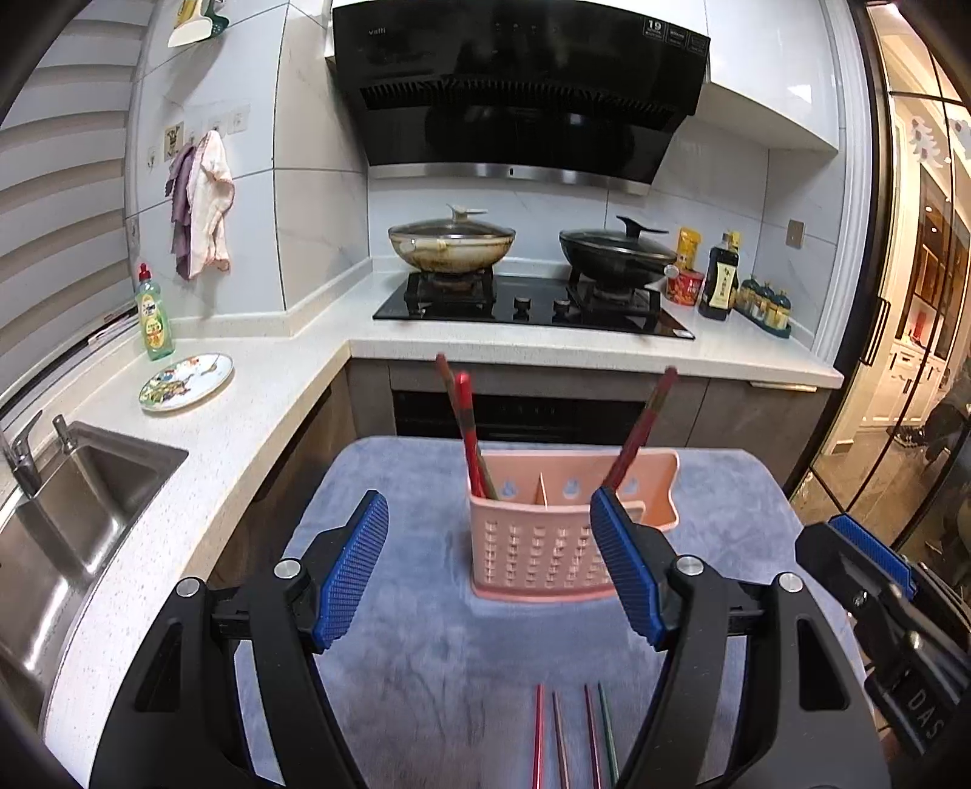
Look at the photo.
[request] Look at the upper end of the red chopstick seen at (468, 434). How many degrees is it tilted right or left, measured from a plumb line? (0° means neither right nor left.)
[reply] Left by 5 degrees.
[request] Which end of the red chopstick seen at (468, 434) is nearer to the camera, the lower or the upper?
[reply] The upper end.
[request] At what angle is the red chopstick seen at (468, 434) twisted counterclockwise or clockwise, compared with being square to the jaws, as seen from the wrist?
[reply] Counterclockwise by 5 degrees.
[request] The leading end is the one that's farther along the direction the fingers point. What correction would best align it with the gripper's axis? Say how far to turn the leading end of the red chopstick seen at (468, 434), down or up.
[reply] Turn it up by 68 degrees.
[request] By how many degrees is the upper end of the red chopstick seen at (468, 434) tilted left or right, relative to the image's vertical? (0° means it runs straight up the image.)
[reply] Left by 7 degrees.
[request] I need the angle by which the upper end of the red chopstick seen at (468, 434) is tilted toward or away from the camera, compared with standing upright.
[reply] Toward the camera by 6 degrees.
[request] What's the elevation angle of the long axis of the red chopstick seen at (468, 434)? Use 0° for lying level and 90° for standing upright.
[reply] 82 degrees.
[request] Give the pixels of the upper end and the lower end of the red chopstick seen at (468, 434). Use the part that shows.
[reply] (461, 371) and (477, 498)
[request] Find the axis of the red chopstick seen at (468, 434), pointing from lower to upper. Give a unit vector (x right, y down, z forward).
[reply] (-0.06, -0.79, -0.61)
